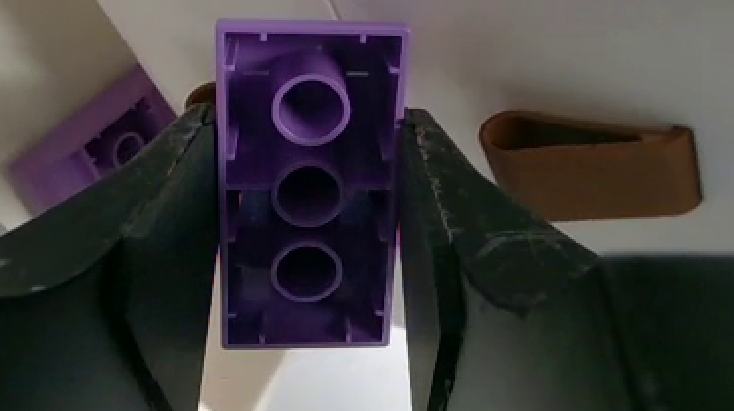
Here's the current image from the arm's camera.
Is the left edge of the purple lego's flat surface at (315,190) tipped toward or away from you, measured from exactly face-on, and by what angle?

0 degrees

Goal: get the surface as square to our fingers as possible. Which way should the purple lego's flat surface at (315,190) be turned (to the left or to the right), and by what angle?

turn it to the left by 4 degrees

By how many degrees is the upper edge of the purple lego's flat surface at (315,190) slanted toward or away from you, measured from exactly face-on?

toward me by 22 degrees

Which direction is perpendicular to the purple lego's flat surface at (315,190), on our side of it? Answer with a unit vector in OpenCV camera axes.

(0.07, 0.39, -0.92)

